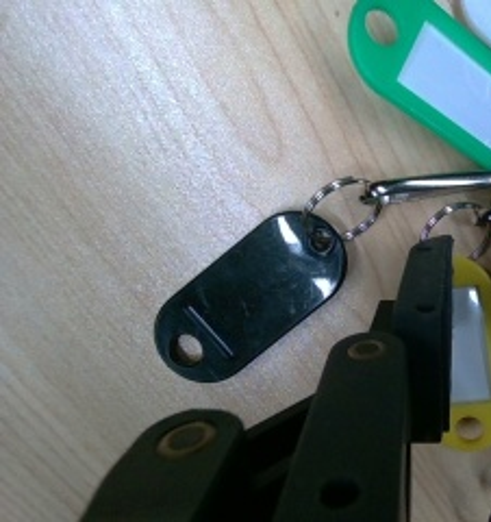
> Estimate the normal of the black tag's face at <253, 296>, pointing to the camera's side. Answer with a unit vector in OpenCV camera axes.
(-0.30, 0.18, -0.94)
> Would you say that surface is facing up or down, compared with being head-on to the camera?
down
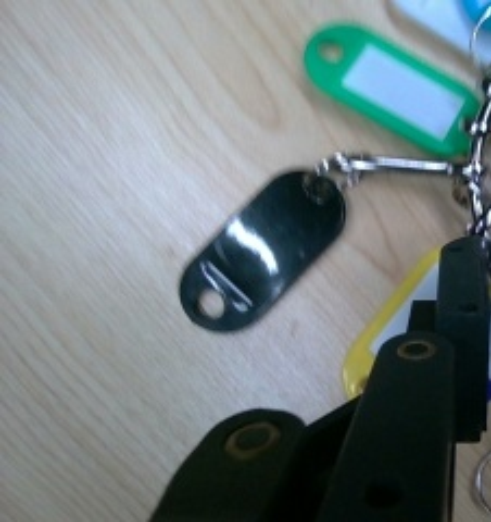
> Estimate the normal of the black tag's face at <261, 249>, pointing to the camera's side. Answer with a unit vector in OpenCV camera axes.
(-0.33, -0.02, -0.95)
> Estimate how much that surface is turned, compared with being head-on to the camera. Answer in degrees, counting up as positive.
2
